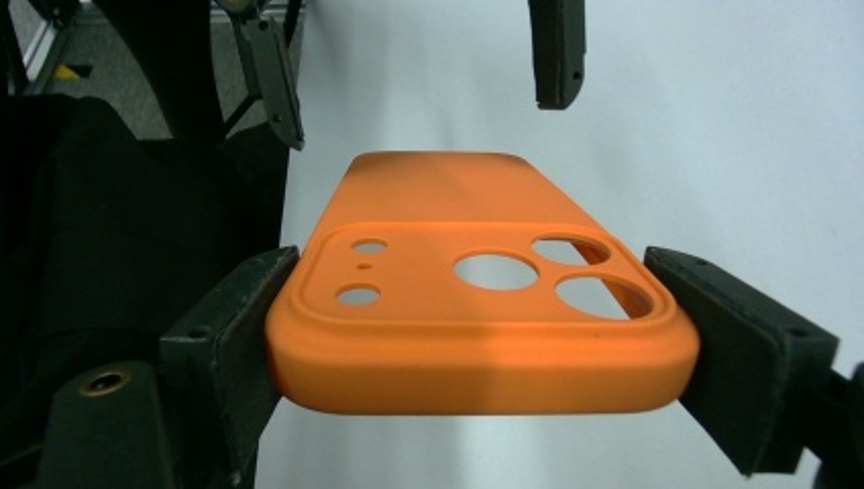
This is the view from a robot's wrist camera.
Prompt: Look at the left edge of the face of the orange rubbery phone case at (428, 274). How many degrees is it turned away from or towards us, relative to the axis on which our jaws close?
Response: 1° towards.

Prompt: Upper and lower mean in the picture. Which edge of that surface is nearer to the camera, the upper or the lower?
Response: Lower.

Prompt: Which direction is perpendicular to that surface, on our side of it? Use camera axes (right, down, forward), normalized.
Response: x=0.03, y=-0.89, z=-0.46

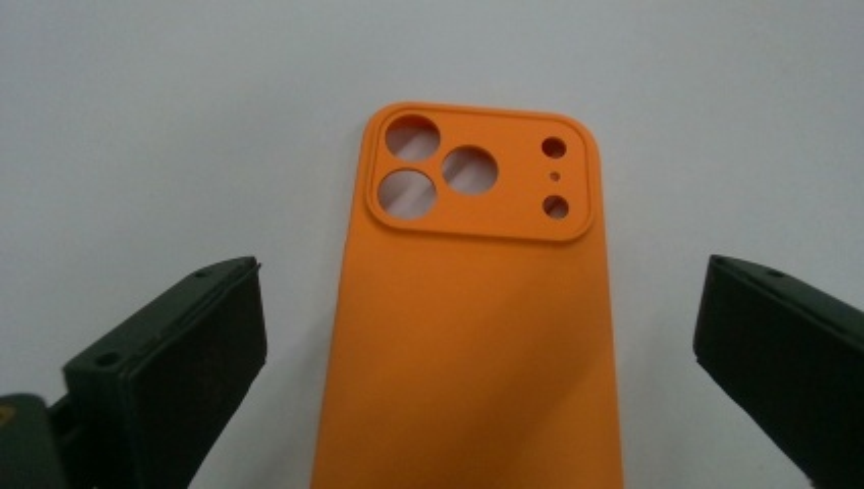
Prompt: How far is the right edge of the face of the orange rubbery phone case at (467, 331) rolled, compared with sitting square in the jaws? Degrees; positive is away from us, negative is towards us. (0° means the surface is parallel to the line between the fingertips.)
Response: 2

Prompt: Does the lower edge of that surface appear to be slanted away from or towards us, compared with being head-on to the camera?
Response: Towards.

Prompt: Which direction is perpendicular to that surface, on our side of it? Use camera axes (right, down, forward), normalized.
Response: x=0.03, y=-0.34, z=-0.94

